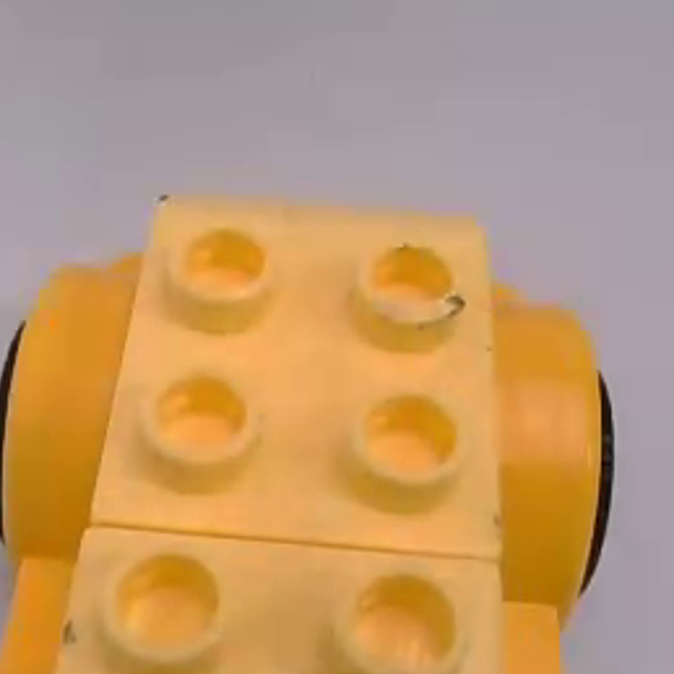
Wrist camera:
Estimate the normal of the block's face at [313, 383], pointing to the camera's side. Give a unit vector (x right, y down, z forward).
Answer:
[0.09, -0.60, -0.80]
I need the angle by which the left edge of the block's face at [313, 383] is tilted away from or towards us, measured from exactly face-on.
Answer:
towards by 5 degrees
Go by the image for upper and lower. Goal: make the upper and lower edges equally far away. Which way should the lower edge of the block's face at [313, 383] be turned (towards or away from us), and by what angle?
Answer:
turn it away from us by 34 degrees
